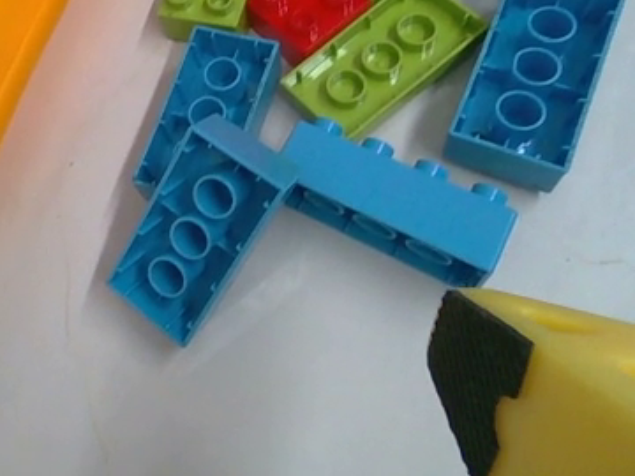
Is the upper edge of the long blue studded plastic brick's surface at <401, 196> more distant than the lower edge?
yes
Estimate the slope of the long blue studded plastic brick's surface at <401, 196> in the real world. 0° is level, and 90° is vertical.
2°
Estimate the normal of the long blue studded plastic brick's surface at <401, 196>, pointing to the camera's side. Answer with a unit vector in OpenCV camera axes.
x=-0.05, y=-0.24, z=-0.97
